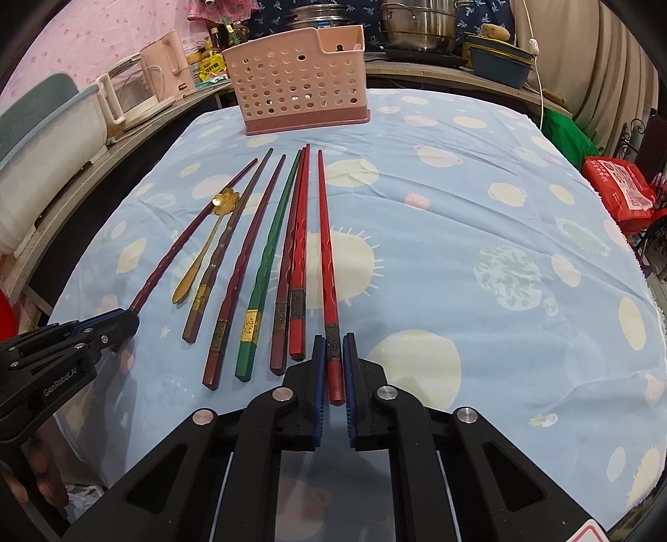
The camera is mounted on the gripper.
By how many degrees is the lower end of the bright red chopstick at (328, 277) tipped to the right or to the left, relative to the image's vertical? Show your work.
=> Ends: lower (337, 405); upper (319, 149)
Result: 4° to the right
